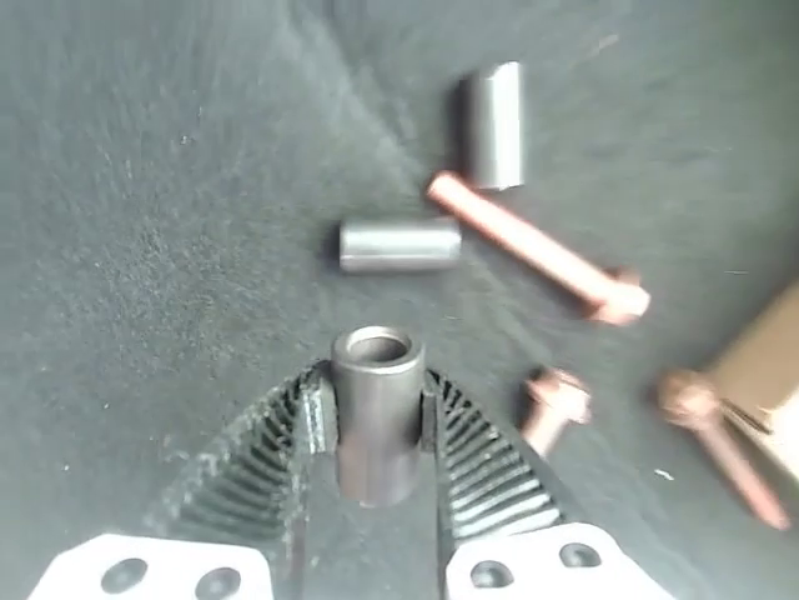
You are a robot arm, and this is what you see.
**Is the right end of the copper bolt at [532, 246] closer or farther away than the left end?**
farther away

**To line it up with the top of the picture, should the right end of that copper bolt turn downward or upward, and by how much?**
turn it upward by 33 deg

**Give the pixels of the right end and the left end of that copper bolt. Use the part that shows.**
[641, 315] and [431, 181]

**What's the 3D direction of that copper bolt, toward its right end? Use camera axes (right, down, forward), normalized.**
[0.84, 0.50, 0.19]

